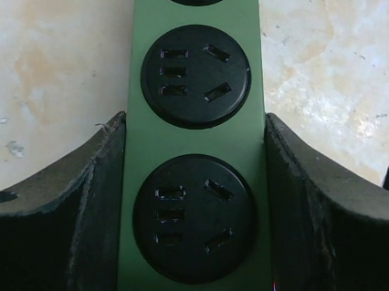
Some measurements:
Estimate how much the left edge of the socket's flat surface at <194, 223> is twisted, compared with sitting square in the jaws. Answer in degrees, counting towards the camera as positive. 1
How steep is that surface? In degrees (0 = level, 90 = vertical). 6 deg
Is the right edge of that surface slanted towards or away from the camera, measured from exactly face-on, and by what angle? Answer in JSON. {"direction": "away", "degrees": 1}
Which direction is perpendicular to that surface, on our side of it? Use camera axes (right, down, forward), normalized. [0.01, -0.16, -0.99]
